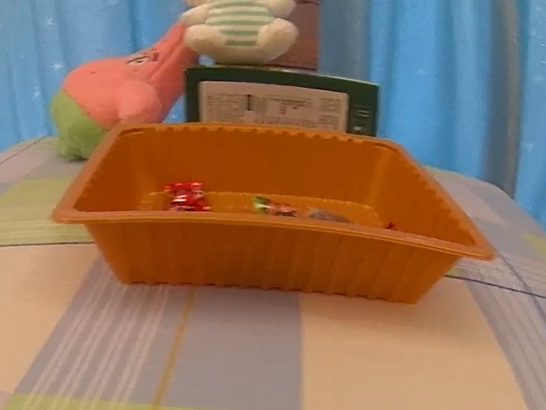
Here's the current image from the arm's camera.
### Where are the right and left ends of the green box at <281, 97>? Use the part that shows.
<377, 109> and <185, 95>

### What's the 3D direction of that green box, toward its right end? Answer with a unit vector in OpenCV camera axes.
x=1.00, y=0.04, z=0.07

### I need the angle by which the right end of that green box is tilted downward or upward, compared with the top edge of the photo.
4 degrees down

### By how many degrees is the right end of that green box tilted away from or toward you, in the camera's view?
5 degrees away

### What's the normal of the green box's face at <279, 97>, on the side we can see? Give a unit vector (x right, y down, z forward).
x=0.06, y=0.29, z=-0.95

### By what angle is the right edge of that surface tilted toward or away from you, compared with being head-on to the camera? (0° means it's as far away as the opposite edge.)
5 degrees away

